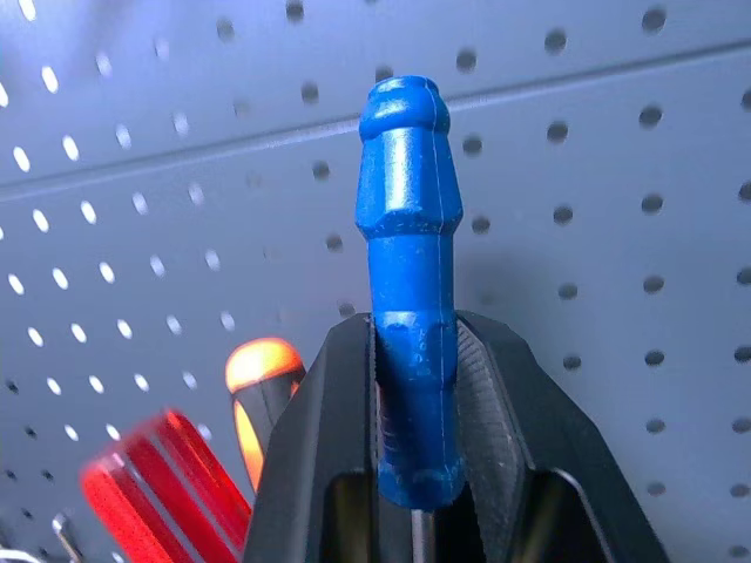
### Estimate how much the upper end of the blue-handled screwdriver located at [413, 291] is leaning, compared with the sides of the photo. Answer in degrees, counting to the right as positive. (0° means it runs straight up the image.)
-2

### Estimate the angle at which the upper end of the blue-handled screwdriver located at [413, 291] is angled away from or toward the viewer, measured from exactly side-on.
1 degree toward the viewer

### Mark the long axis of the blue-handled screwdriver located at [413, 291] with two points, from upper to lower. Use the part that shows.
[405, 76] and [421, 510]

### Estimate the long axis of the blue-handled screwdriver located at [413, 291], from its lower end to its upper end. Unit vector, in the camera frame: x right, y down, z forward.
(-0.04, -1.00, 0.01)

